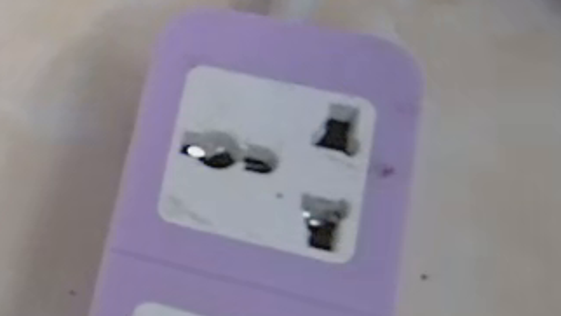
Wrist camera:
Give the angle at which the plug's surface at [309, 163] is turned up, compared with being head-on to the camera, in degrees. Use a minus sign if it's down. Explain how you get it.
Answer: Normal (right, down, forward): (0.20, -0.49, -0.85)
Result: 30
